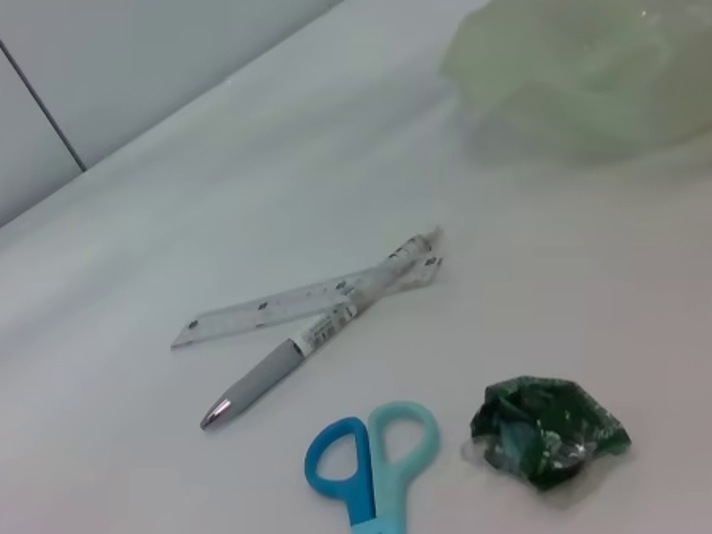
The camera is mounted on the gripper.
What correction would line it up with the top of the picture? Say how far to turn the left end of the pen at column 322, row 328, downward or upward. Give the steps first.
Ends: left column 202, row 428; right column 440, row 231
Result: Turn it up by 40°
